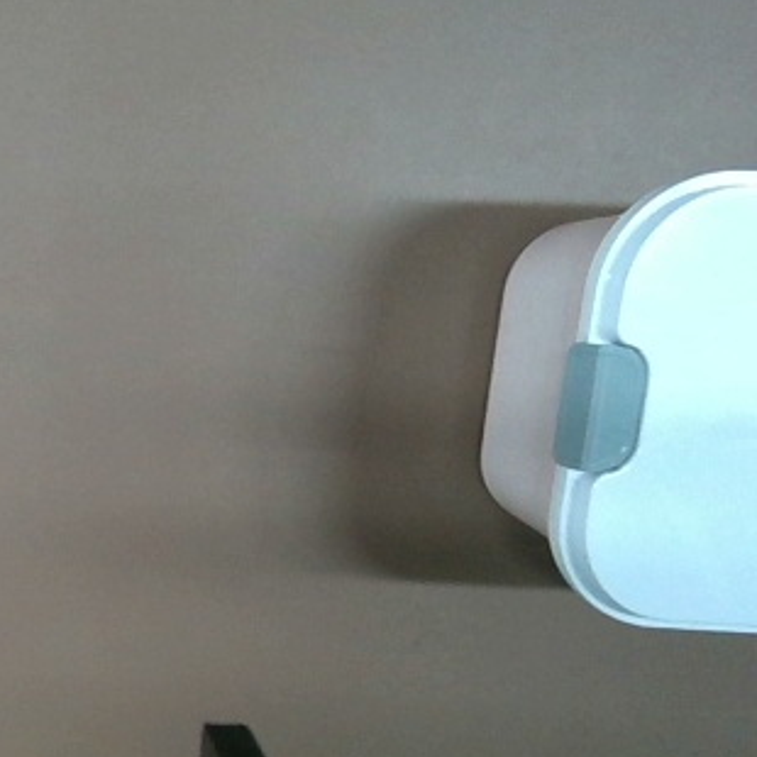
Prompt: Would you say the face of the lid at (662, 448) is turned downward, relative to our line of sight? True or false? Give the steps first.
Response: Normal (right, down, forward): [0.37, 0.09, -0.92]
Result: true

